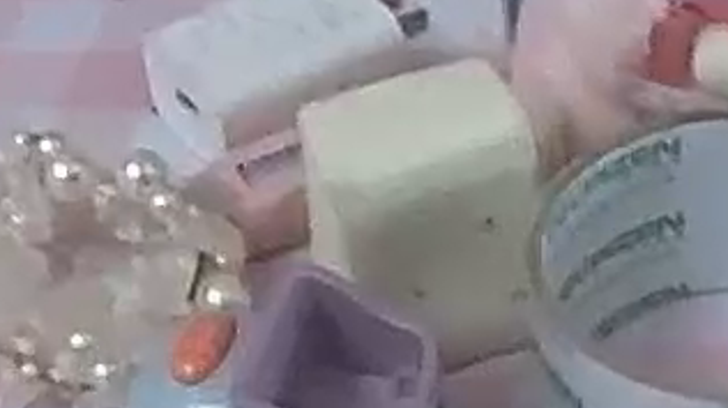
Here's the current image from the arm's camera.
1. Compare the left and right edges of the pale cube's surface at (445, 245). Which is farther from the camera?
right
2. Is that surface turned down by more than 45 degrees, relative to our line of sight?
no
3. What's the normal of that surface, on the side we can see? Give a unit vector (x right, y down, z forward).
[0.23, 0.53, -0.81]
